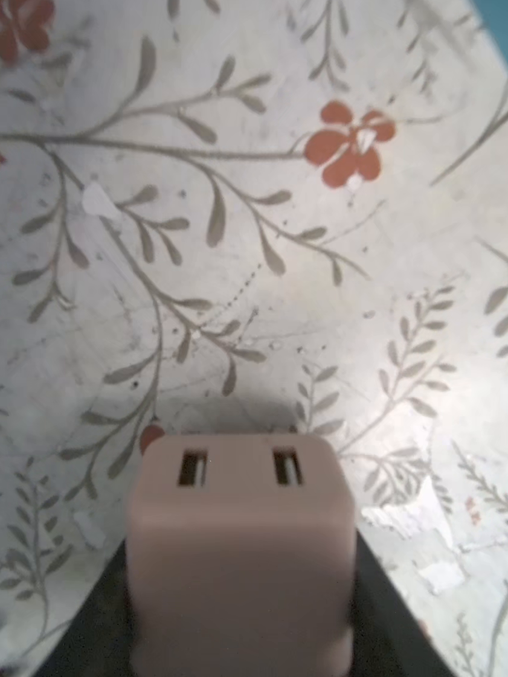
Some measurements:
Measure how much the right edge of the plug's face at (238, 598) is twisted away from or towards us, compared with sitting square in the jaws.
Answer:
Towards by 1 degree.
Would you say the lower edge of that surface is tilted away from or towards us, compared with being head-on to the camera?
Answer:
Away.
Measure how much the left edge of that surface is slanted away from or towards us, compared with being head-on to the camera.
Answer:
0 degrees.
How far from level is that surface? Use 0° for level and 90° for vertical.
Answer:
1 degree.
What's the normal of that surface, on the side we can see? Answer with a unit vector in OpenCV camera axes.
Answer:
[0.04, 0.19, -0.98]
